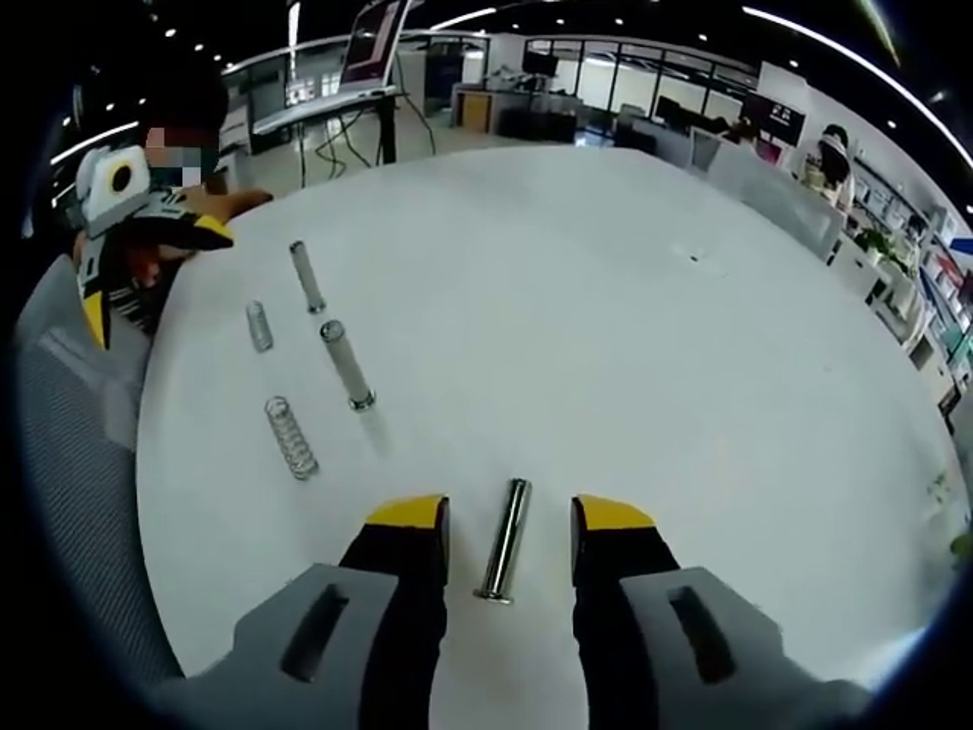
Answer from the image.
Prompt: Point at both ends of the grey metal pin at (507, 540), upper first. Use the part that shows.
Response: (521, 479) and (491, 601)

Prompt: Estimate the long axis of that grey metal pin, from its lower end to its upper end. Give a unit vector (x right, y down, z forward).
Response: (0.26, -0.72, 0.64)

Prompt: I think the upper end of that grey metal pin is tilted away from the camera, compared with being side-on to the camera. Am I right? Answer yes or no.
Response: yes

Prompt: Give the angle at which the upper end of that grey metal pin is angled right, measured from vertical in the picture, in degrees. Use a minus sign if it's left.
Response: 14

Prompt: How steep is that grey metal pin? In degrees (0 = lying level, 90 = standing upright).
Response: 1 degree

